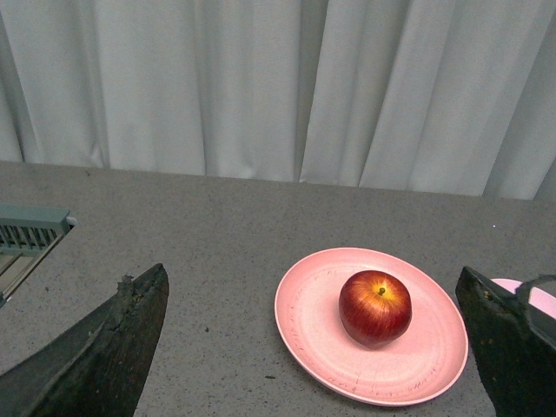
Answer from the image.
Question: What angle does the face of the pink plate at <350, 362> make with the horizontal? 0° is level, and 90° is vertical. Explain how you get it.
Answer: Normal (right, down, forward): [0.04, -0.81, -0.58]
Up: [0.06, -0.84, -0.54]
Result: 3 degrees

